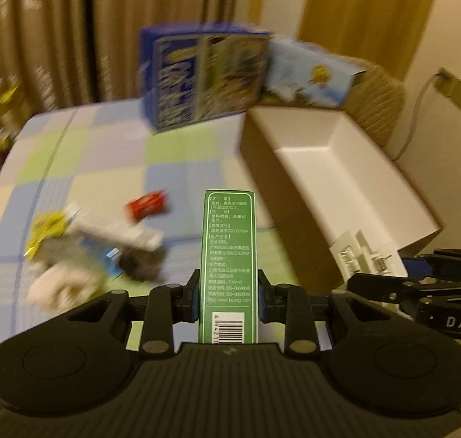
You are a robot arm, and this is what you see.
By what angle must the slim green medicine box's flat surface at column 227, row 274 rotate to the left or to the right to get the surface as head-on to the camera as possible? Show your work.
Normal (right, down, forward): [0.05, -0.42, -0.91]
Result: turn it left by 2 deg
